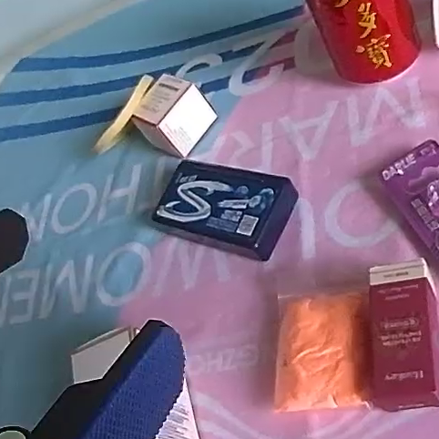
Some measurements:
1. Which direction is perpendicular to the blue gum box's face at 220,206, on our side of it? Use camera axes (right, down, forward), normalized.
[-0.49, -0.49, -0.73]
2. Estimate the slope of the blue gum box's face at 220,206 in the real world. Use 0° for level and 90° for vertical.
2°
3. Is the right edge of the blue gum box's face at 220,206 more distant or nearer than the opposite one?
Nearer
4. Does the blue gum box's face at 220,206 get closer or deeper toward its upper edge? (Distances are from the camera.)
Deeper
